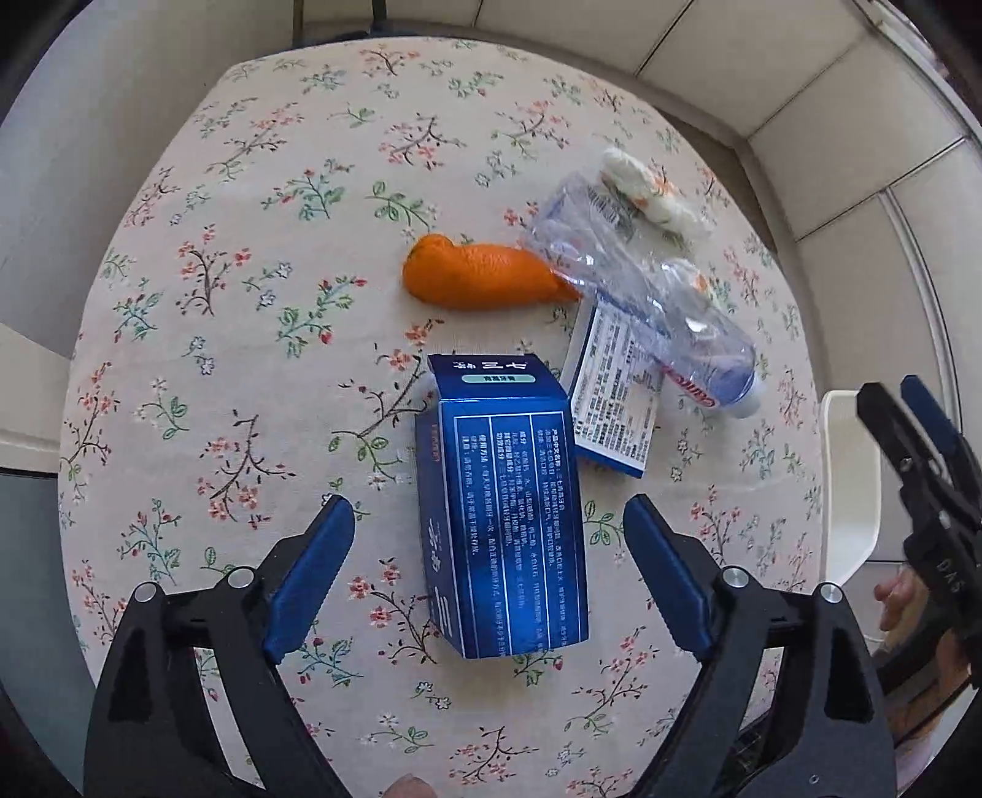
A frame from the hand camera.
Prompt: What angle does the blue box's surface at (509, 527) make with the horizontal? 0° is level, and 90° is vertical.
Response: 1 degree.

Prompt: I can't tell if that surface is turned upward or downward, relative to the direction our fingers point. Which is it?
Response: Up.

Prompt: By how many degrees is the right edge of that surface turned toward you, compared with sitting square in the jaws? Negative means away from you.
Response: -13

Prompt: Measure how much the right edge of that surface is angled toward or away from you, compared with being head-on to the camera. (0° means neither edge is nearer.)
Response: 17 degrees away.

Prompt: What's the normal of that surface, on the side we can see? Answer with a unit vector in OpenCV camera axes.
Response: (0.23, -0.19, -0.95)

